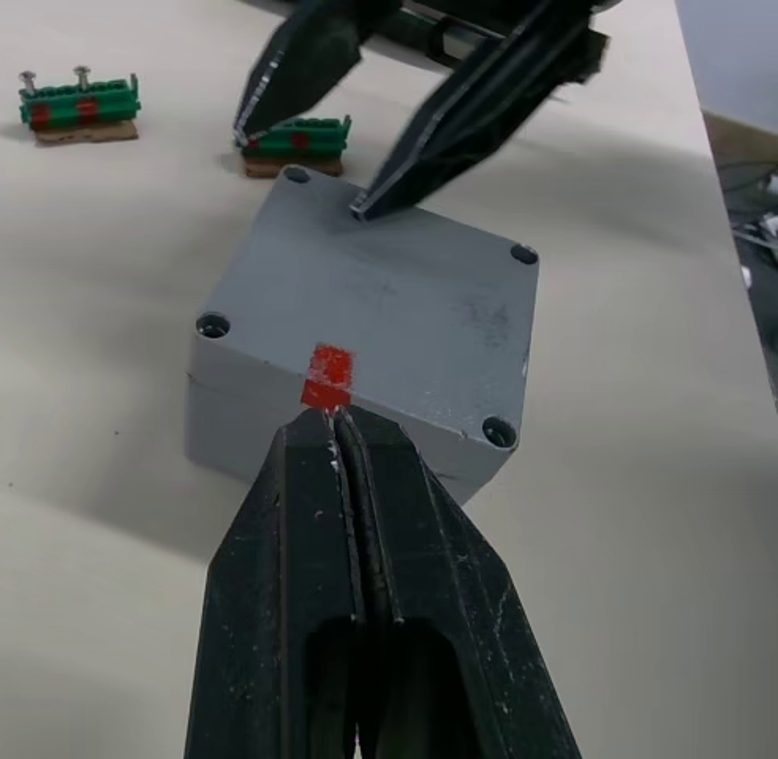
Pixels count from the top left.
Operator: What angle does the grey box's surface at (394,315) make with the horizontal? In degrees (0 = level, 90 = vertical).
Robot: 1°
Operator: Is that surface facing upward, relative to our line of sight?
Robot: Yes
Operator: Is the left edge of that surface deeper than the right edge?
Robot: No
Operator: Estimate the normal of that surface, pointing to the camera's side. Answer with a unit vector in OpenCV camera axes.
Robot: x=0.31, y=-0.58, z=-0.76
